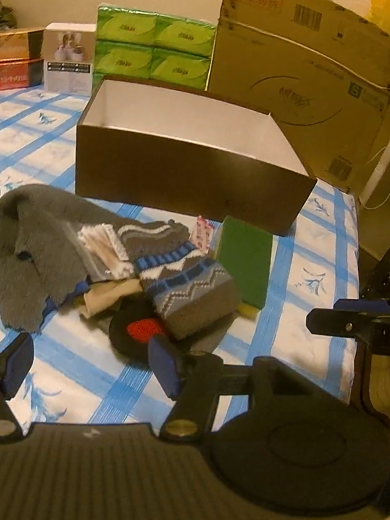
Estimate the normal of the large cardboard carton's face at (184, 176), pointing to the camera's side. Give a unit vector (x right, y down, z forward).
[0.03, 0.76, -0.65]
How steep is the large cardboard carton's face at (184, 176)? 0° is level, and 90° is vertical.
90°
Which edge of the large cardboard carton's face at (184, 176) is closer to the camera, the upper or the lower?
Upper
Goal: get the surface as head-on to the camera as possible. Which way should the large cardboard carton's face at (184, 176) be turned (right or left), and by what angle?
Turn it 3° left
